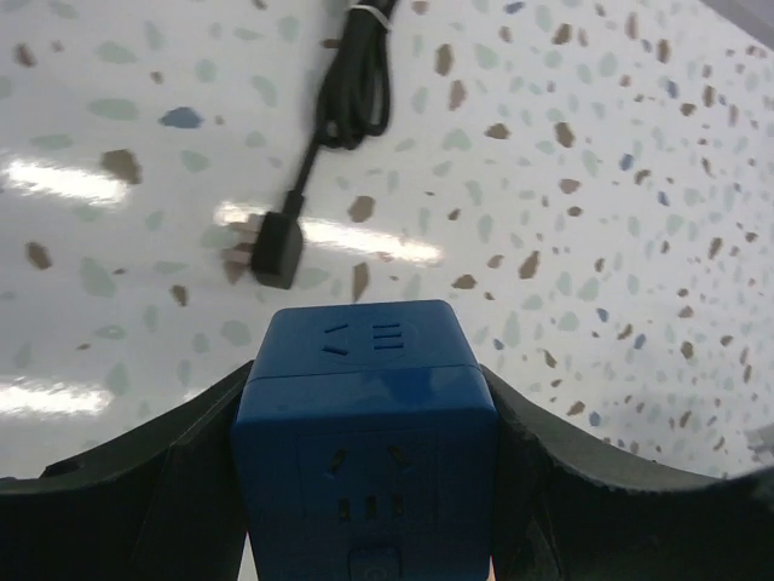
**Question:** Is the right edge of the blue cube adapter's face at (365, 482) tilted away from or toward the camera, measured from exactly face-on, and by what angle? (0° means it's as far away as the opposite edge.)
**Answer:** away by 4°

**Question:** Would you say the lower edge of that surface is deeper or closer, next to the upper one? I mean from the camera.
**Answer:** deeper

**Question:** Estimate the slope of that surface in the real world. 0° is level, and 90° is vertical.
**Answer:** 21°

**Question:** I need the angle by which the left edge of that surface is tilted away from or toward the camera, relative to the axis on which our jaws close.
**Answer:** toward by 5°

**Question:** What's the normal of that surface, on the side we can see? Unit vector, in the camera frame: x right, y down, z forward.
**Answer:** x=0.09, y=0.27, z=-0.96

